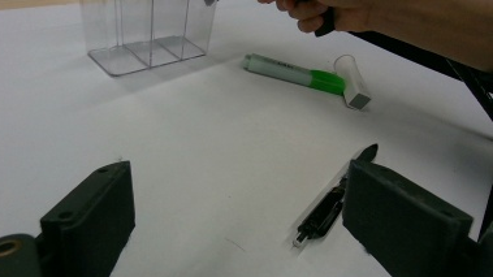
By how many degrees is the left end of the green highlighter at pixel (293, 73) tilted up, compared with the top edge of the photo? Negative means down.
14
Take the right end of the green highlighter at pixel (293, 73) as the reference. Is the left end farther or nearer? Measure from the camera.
Nearer.
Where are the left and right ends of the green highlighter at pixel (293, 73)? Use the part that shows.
(243, 60) and (345, 86)
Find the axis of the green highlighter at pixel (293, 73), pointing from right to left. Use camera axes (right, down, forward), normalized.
(-0.97, -0.24, -0.10)
